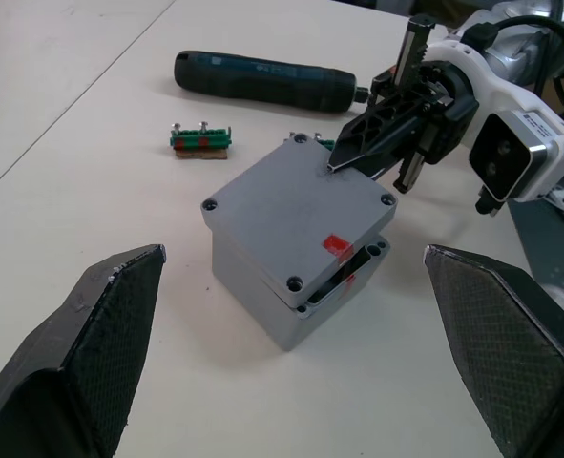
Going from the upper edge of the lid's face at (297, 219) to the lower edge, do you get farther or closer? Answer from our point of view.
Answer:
closer
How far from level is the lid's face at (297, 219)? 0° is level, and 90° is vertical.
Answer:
9°
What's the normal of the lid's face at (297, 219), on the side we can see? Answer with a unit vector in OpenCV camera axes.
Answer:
x=0.05, y=-0.55, z=-0.84
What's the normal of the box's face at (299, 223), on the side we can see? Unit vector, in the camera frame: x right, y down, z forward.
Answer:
x=0.05, y=-0.54, z=-0.84
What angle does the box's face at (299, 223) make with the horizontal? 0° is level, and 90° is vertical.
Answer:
9°
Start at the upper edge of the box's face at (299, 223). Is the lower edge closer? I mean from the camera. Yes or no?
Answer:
yes
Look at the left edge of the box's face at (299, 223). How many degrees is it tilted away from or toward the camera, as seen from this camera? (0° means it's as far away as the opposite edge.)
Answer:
6° toward
